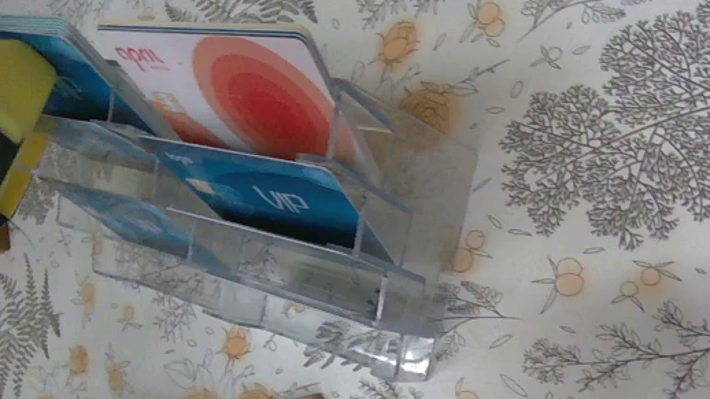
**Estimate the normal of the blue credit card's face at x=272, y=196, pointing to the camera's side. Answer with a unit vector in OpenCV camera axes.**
[-0.45, 0.79, -0.41]

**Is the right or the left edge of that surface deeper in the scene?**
Left

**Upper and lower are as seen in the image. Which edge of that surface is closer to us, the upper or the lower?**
Upper

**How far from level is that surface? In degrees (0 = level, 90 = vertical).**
61°

